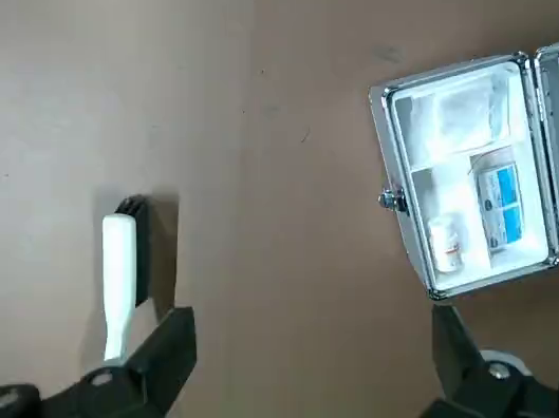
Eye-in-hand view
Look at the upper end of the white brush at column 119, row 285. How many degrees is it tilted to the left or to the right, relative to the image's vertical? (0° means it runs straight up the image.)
To the right by 1°

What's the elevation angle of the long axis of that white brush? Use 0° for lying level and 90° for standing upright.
3°

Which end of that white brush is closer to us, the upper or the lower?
The upper end

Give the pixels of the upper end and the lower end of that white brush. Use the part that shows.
column 119, row 213 and column 118, row 362

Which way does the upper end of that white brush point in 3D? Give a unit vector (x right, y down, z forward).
x=0.06, y=-0.97, z=-0.25

